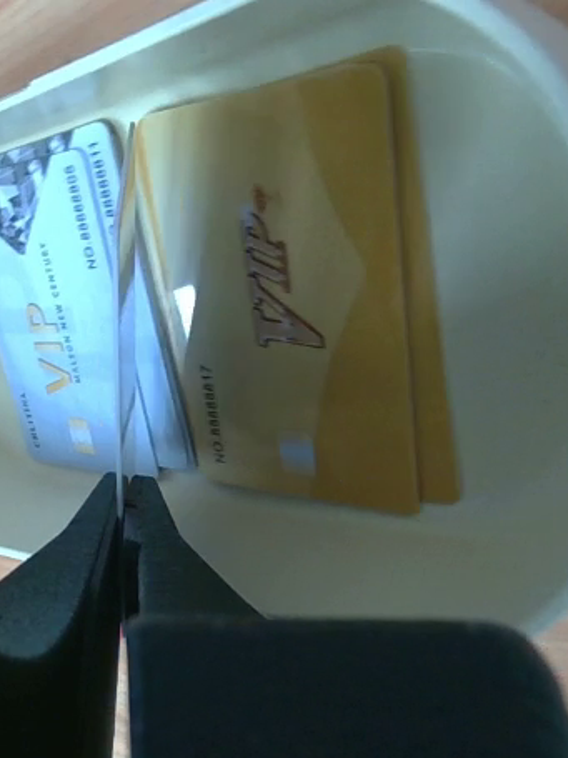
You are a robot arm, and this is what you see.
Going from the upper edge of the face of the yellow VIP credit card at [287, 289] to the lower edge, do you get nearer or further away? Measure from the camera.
further away

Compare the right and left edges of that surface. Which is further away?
the left edge

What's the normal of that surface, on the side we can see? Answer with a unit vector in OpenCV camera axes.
(-0.45, 0.34, -0.82)

